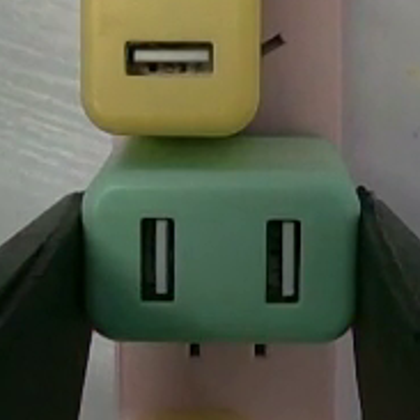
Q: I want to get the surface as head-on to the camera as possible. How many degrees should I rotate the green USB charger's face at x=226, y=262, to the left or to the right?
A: Turn it to the right by 2 degrees
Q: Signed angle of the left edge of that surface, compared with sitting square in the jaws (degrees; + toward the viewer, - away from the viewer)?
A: 1
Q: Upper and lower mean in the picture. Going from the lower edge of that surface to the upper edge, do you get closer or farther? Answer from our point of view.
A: Closer
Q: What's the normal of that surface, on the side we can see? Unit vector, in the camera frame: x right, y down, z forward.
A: [-0.05, 0.22, -0.98]
